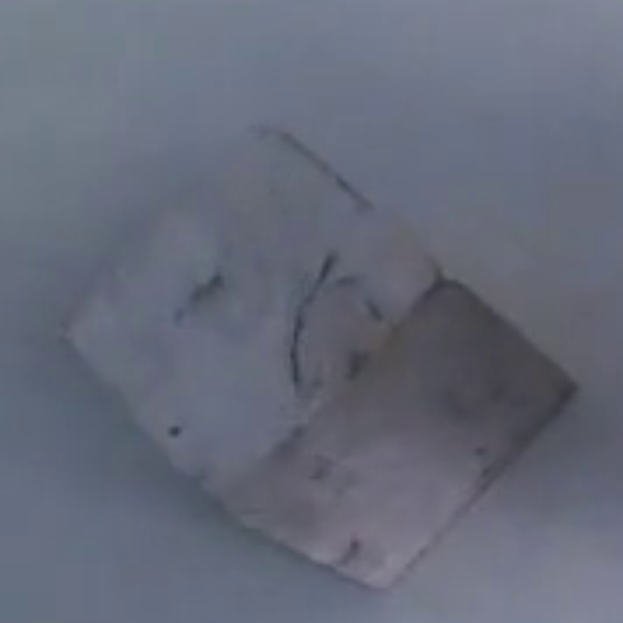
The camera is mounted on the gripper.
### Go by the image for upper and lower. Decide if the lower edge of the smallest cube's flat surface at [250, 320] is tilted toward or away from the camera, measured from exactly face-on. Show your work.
Normal (right, down, forward): x=-0.54, y=-0.42, z=-0.73
Result: toward the camera

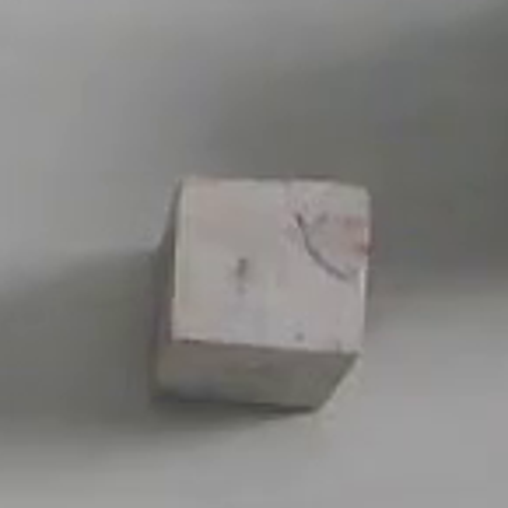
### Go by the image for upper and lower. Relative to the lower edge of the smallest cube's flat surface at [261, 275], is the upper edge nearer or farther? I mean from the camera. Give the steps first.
Normal (right, down, forward): x=0.15, y=-0.40, z=-0.91
Result: farther

